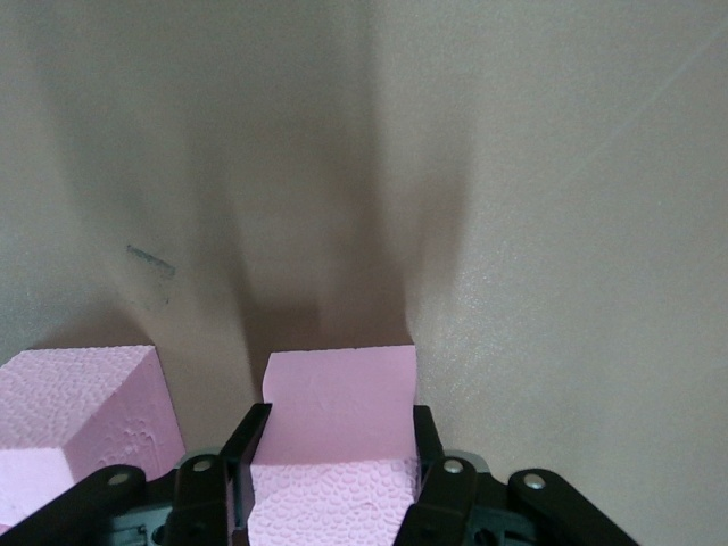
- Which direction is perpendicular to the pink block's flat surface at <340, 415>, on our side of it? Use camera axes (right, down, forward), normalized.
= [-0.09, -0.90, -0.42]
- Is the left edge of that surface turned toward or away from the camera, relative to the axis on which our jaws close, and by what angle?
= Away from the camera by 4°.
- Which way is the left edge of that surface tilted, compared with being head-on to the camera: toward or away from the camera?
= Away from the camera.
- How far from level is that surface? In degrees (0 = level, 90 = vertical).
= 86°.
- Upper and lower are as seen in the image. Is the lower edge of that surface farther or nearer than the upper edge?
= Nearer.
